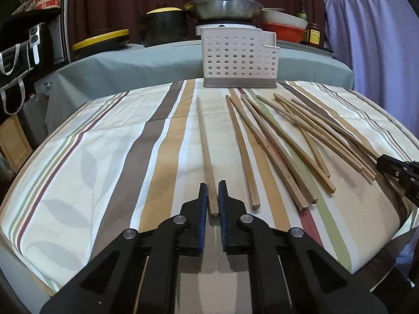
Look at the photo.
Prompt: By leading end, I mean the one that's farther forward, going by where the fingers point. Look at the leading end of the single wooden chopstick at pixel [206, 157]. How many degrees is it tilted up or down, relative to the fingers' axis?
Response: 21° up

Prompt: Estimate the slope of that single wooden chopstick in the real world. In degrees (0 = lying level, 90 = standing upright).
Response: 1°

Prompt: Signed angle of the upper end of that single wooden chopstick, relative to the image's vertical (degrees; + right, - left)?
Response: -9

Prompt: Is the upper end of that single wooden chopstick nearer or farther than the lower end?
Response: farther

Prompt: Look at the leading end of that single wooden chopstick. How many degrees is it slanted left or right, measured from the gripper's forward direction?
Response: 7° left

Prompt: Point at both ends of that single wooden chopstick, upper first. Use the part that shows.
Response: [197, 97] and [216, 217]

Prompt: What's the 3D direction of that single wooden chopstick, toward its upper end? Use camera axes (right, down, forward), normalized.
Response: (-0.11, -0.63, 0.77)

